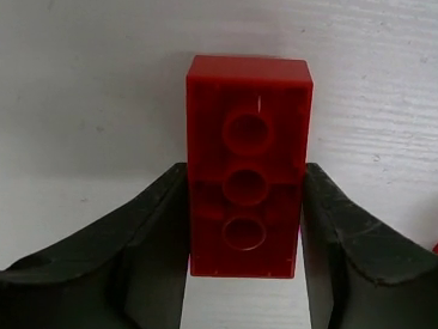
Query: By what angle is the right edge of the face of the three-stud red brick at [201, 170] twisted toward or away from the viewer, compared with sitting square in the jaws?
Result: away by 1°
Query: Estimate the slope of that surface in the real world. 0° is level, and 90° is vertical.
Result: 2°
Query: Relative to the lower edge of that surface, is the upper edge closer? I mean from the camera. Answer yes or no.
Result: yes
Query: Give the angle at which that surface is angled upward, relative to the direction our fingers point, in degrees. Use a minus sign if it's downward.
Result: 29
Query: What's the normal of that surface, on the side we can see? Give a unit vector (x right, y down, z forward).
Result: [-0.06, 0.46, -0.89]
